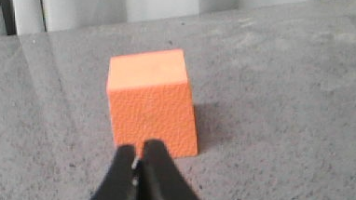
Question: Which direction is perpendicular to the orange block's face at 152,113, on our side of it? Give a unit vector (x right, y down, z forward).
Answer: x=0.08, y=0.46, z=-0.88

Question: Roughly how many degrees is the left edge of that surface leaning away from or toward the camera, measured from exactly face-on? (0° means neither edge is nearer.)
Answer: 2 deg toward

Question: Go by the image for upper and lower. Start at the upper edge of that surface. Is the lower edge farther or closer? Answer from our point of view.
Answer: Farther

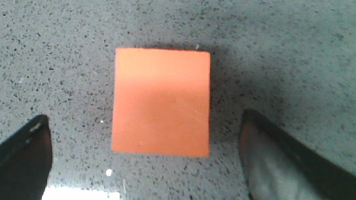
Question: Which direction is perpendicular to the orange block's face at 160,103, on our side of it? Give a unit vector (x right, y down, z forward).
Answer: x=0.12, y=-0.07, z=-0.99

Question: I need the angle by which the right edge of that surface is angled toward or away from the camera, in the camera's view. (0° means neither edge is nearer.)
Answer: 4 deg away

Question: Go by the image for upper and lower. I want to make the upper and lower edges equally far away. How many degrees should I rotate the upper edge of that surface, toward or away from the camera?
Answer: Turn it 3 deg toward the camera

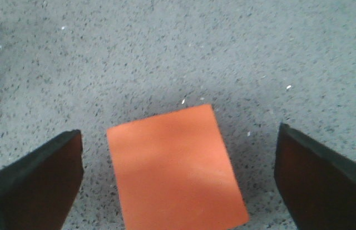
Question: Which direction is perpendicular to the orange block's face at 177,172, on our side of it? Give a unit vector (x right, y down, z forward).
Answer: x=0.07, y=-0.32, z=-0.95

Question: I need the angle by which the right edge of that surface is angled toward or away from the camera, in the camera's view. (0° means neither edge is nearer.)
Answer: 4 deg away

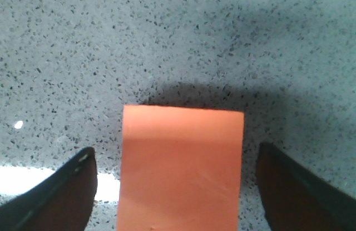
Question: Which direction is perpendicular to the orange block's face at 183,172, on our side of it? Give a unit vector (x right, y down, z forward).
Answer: x=0.06, y=0.00, z=-1.00

